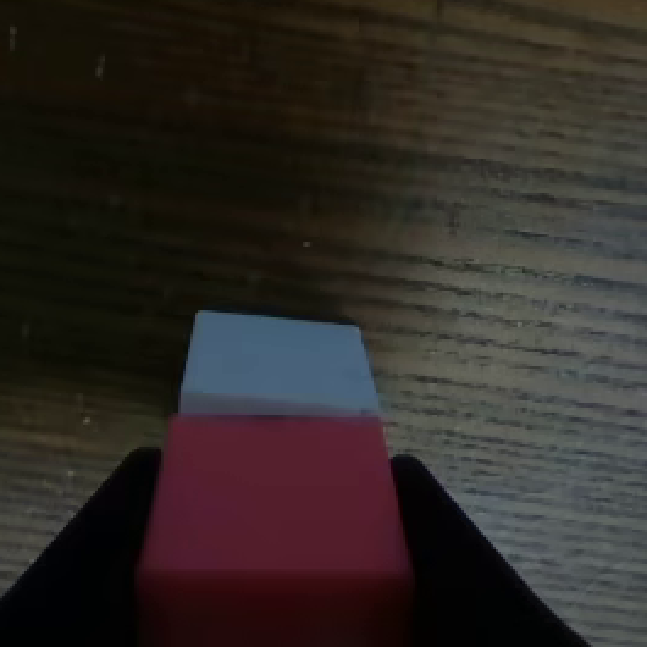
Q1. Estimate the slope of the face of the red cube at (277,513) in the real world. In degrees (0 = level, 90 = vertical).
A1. 84°

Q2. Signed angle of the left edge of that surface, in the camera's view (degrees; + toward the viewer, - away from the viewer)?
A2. 5

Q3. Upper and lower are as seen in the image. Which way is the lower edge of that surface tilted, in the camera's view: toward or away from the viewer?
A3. toward

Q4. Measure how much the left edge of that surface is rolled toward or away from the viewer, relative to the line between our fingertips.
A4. toward by 3°

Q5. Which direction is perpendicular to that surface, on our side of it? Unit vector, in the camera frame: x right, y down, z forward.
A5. [0.08, -0.87, -0.48]

